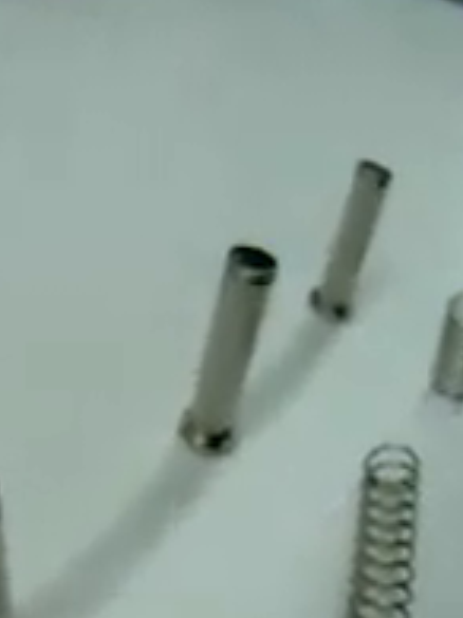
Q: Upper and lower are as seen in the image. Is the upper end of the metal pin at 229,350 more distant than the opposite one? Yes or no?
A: No
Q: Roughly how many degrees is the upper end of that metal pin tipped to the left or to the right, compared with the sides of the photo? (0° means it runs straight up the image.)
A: 15 deg right
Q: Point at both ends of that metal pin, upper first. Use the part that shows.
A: 255,248 and 201,452
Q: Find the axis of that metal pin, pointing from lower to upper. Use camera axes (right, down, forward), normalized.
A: x=0.20, y=-0.78, z=-0.59
